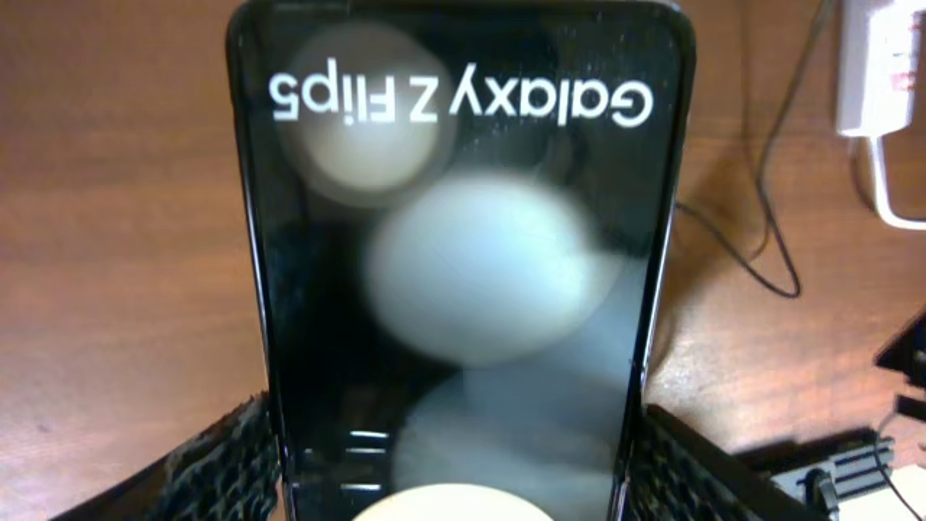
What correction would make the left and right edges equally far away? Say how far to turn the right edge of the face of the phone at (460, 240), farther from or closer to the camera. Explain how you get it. Normal (right, down, forward): (-0.01, 0.31, -0.95)
Result: turn it farther from the camera by 1°
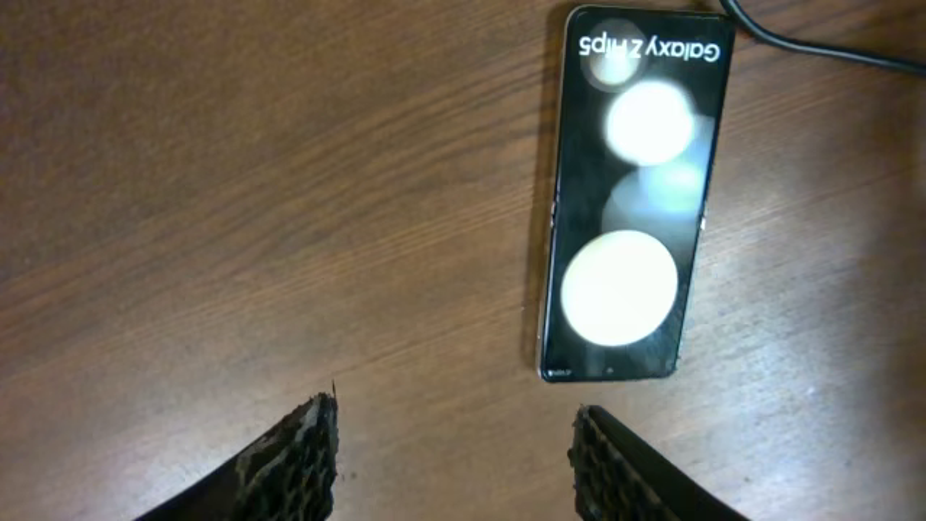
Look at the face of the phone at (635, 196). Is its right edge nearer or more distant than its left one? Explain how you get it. Normal (right, down, forward): (0.09, 0.27, -0.96)
Result: more distant
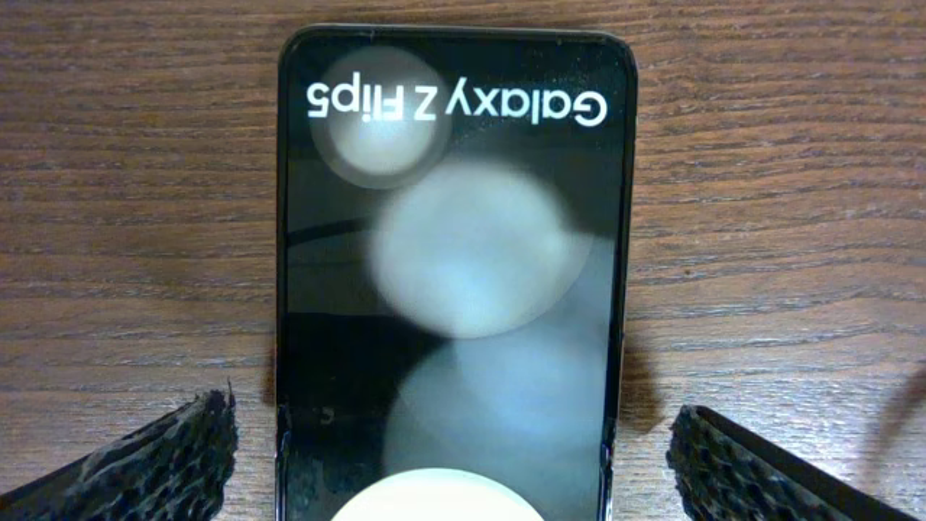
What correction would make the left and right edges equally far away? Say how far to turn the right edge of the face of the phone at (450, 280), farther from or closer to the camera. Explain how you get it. Normal (right, down, forward): (0.00, 0.08, -1.00)
Result: turn it farther from the camera by 2°
